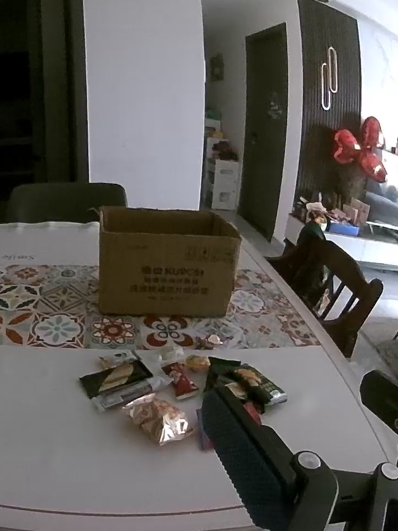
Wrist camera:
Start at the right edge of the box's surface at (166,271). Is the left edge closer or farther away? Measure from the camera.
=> Closer.
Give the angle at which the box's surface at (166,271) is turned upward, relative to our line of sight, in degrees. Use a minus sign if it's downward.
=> -28
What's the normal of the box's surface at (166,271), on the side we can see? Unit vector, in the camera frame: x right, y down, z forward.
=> (0.23, 0.44, -0.87)
